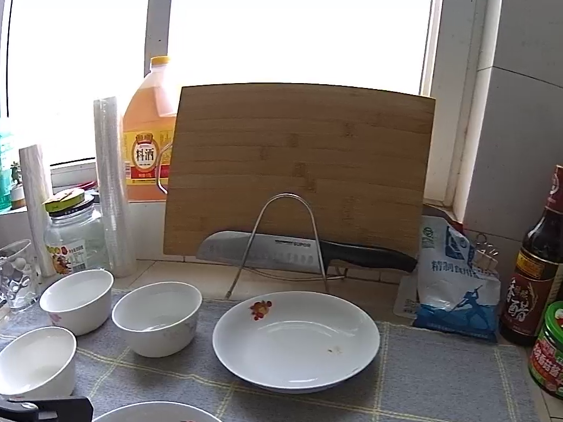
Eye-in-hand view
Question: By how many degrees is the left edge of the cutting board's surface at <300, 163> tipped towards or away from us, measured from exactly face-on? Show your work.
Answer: Normal (right, down, forward): (-0.18, -0.03, -0.98)
Result: Away by 8°

